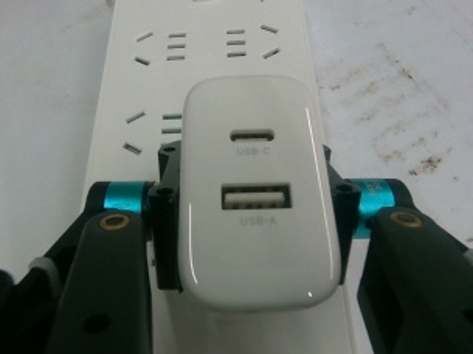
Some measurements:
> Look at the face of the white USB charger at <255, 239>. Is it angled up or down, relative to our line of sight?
Up
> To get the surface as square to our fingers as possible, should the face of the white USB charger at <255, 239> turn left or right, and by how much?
Turn it right by 4 deg
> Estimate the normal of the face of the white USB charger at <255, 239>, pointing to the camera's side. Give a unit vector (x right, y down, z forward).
[0.02, -0.48, -0.88]
